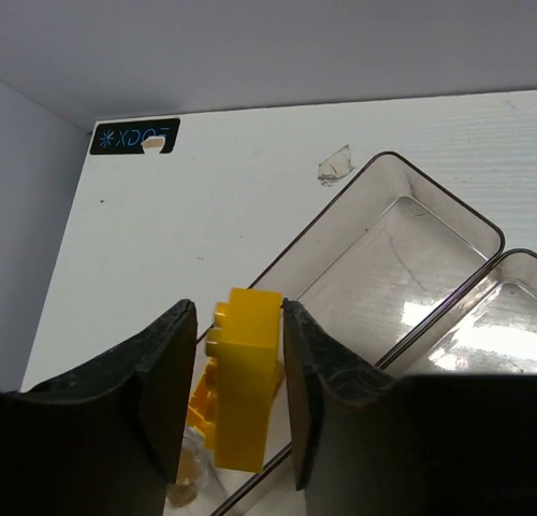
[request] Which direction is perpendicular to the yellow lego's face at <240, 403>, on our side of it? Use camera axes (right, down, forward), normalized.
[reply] x=0.02, y=0.44, z=-0.90
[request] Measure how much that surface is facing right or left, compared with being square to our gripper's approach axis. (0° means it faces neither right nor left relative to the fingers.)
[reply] 0°
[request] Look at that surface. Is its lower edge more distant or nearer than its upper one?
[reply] more distant
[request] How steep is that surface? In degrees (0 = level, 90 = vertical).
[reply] 48°
